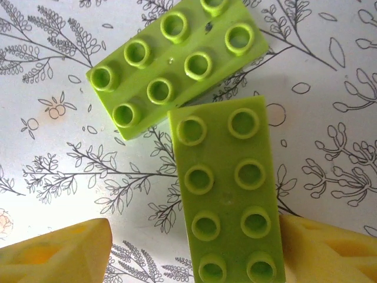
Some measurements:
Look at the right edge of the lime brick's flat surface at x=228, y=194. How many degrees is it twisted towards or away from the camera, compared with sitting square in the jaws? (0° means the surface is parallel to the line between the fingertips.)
Towards by 7°
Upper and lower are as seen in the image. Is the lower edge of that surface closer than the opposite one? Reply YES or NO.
NO
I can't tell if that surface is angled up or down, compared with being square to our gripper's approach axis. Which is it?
Up
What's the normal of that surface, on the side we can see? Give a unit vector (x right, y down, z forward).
[-0.14, 0.12, -0.98]
